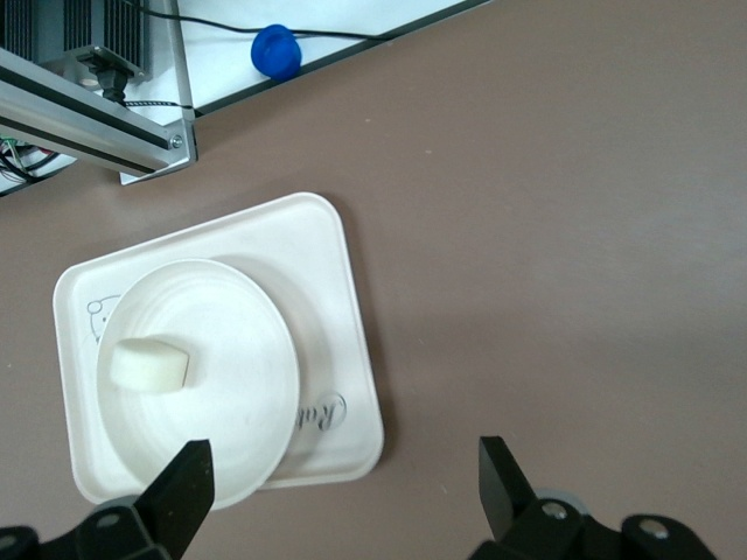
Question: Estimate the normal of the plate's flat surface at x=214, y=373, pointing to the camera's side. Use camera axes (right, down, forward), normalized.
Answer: x=-0.32, y=-0.05, z=-0.95

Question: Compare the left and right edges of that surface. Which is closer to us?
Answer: The right edge

